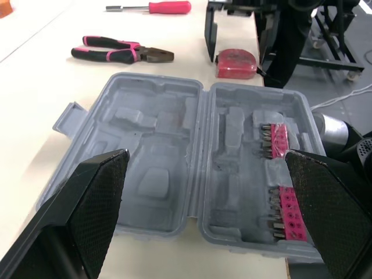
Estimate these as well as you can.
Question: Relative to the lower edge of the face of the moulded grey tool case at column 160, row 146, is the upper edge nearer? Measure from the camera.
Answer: nope

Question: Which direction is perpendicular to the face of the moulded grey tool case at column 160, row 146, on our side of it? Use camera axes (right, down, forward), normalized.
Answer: x=0.04, y=-0.63, z=-0.77

